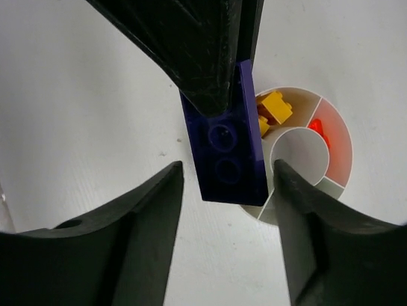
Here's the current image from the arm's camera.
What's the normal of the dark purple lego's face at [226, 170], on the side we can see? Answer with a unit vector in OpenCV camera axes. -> [-0.47, 0.39, -0.80]
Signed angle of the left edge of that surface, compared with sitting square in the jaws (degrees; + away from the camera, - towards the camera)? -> 21
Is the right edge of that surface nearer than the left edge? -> yes
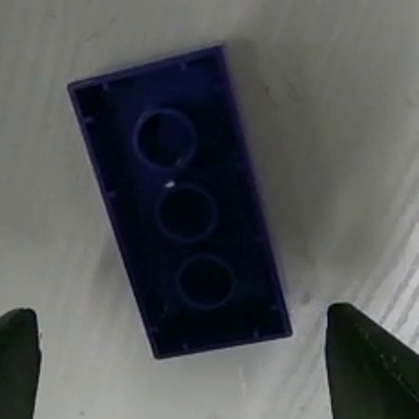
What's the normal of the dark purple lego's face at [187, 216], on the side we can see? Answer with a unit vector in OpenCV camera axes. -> [-0.08, 0.34, -0.94]
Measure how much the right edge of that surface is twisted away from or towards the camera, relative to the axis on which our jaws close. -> towards by 5 degrees
